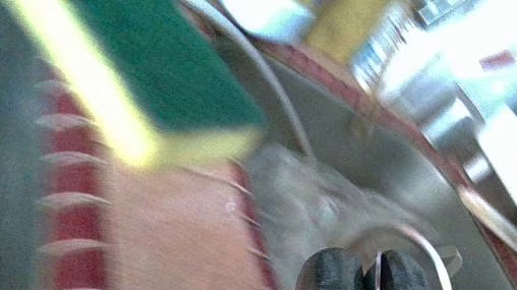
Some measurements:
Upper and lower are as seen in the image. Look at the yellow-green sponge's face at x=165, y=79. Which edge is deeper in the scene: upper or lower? upper
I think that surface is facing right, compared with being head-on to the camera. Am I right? yep
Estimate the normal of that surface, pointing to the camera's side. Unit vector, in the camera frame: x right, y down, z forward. x=0.56, y=-0.61, z=-0.56
